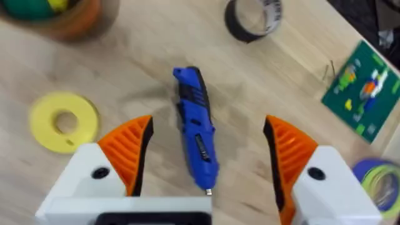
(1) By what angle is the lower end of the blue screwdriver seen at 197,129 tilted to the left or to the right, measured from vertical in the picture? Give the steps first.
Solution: Ends: lower 207,195; upper 188,66
Result: To the right by 8°.
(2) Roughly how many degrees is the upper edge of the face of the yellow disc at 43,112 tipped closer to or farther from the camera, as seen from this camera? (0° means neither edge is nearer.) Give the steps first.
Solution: Normal (right, down, forward): (0.23, 0.12, -0.97)
Result: Closer to the camera by 7°.
